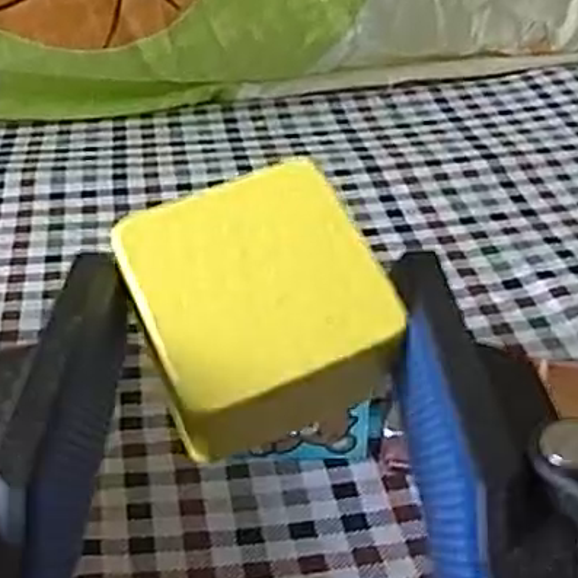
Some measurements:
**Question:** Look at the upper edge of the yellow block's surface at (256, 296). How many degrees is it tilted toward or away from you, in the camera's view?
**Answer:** Away by 23 degrees.

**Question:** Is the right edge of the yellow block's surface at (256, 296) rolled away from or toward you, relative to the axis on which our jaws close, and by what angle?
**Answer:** Toward by 1 degree.

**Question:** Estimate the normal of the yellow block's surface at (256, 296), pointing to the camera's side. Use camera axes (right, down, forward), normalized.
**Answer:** [0.03, -0.40, -0.92]

